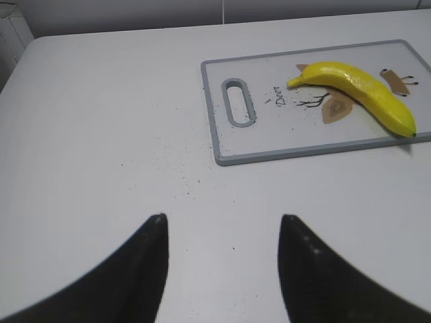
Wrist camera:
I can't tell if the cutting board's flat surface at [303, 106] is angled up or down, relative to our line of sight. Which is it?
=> Up
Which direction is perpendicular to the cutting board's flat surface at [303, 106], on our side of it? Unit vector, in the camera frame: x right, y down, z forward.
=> (-0.05, -0.62, -0.78)
